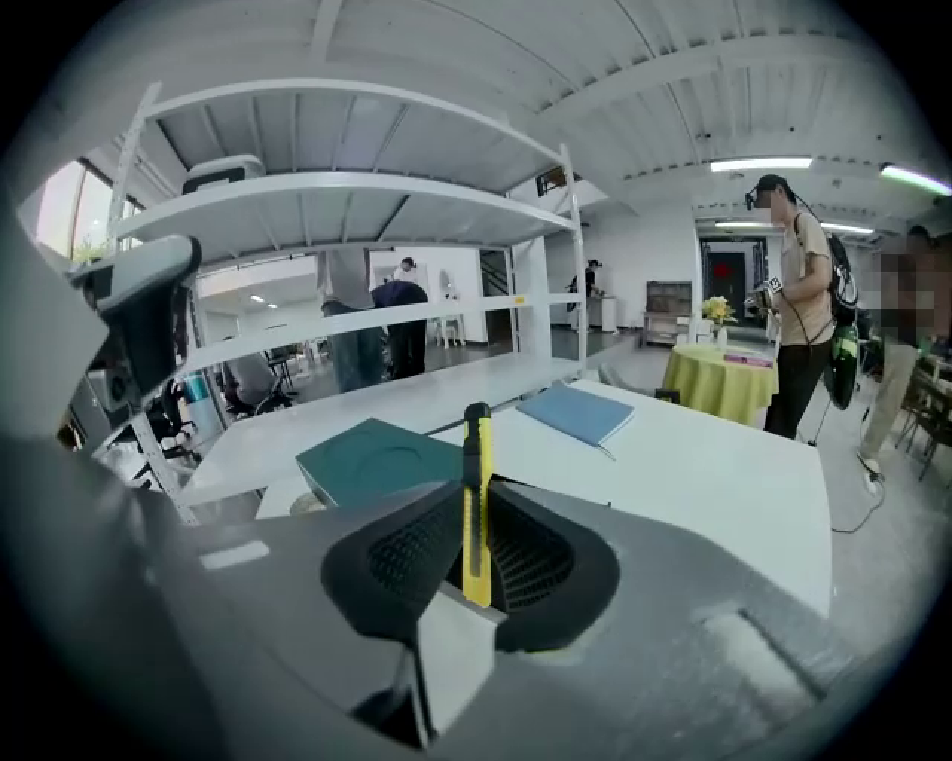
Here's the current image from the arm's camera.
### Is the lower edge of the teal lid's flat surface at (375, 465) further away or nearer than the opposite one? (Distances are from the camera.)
nearer

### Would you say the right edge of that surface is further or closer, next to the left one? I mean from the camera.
closer

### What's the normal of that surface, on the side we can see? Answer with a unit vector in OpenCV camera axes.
x=-0.11, y=-0.94, z=-0.33

